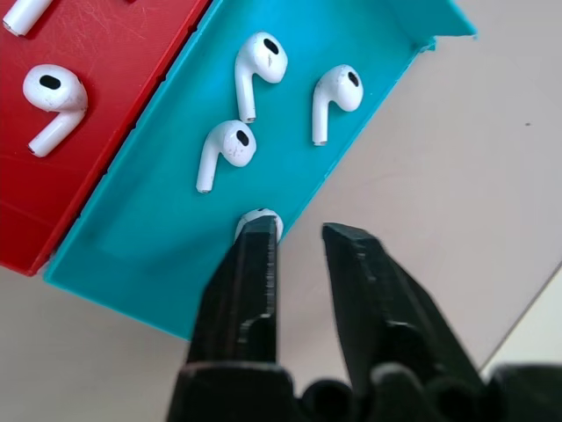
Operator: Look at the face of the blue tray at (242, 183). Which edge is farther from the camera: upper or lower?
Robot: Lower.
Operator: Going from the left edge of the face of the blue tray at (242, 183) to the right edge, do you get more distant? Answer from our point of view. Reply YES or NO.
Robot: YES
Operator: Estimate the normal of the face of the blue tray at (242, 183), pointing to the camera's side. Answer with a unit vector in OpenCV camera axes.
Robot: x=0.25, y=0.33, z=-0.91
